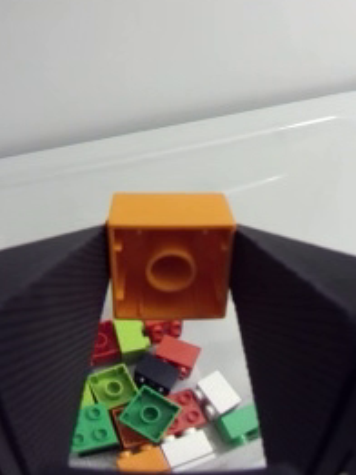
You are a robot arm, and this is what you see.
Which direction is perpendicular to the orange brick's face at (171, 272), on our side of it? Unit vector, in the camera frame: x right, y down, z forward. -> x=0.02, y=0.46, z=-0.89
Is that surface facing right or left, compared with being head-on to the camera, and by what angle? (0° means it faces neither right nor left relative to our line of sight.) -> 0 degrees
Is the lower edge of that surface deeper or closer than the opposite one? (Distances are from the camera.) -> Deeper
